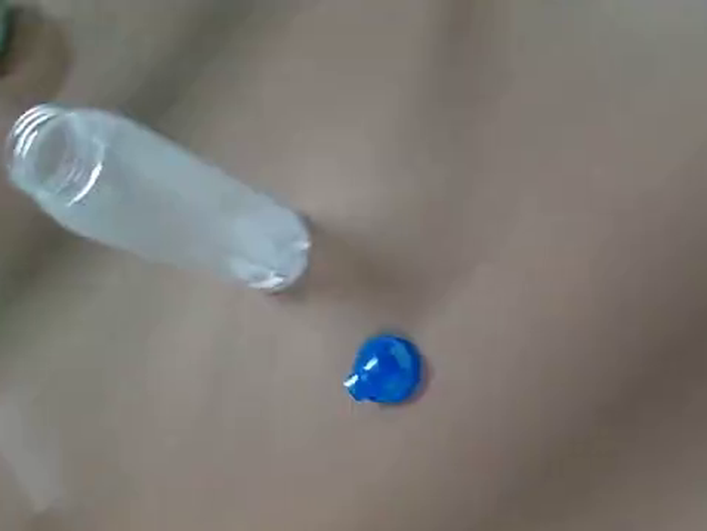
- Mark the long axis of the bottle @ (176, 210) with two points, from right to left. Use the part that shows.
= (307, 265) and (7, 139)
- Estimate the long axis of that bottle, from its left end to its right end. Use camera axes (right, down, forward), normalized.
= x=0.50, y=0.24, z=0.83
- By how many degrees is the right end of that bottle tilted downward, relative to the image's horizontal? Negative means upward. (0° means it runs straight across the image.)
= 23
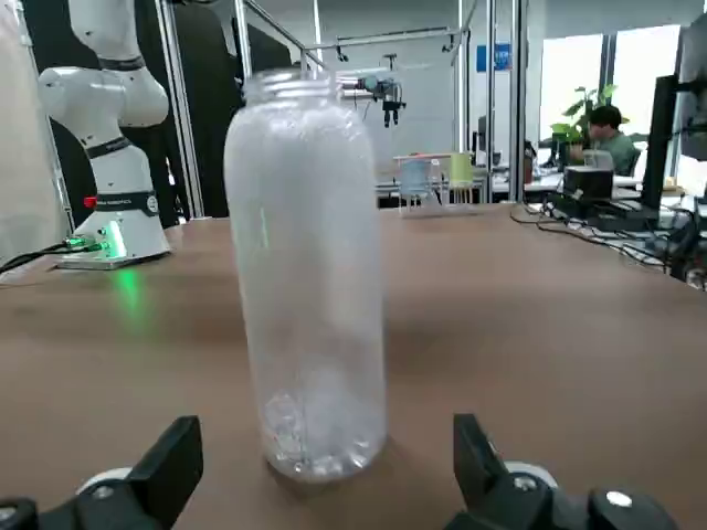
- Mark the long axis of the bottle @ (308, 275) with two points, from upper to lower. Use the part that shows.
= (293, 71) and (325, 481)
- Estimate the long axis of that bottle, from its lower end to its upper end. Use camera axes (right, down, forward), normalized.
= x=-0.05, y=-0.97, z=-0.24
